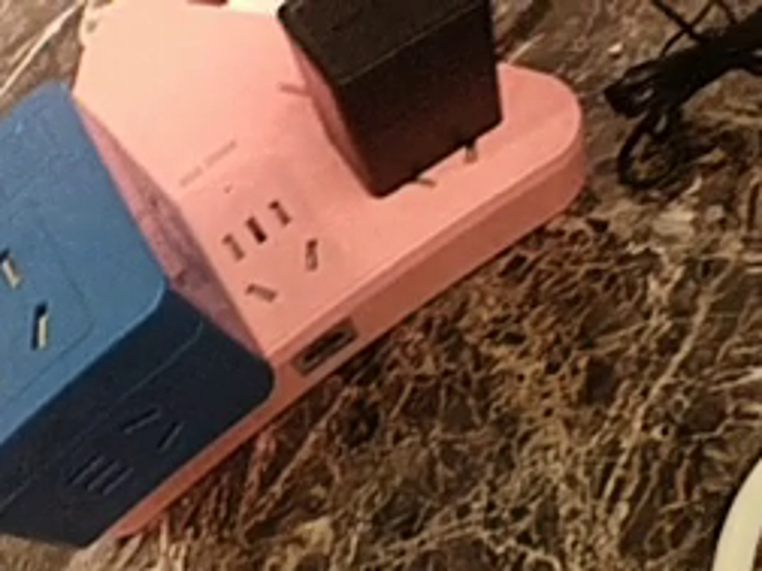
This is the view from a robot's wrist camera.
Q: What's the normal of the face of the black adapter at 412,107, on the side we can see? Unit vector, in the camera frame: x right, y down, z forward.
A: [0.53, 0.73, -0.43]
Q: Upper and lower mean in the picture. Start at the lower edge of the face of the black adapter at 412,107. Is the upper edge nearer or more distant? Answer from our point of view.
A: nearer
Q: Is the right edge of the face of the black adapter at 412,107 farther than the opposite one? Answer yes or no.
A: yes
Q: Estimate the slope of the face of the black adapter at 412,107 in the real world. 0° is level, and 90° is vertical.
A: 68°
